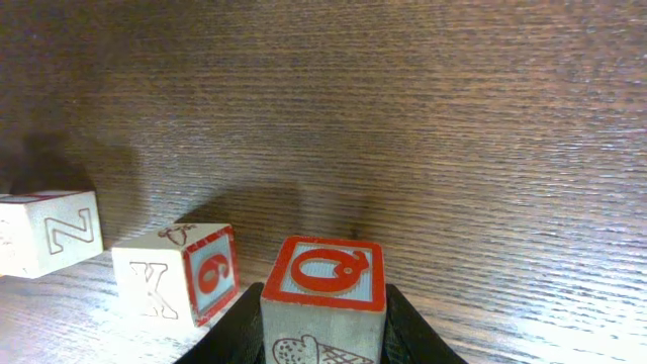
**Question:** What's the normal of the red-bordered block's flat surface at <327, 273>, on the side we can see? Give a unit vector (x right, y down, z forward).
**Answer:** [0.02, -0.92, -0.39]

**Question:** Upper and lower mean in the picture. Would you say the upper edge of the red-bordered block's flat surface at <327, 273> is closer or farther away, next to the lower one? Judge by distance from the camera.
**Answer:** Farther away

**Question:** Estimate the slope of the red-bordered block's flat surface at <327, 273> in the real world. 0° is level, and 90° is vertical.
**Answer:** 77°

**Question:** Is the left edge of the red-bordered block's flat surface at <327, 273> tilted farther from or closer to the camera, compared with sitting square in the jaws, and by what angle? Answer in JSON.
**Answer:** {"direction": "closer", "degrees": 1}

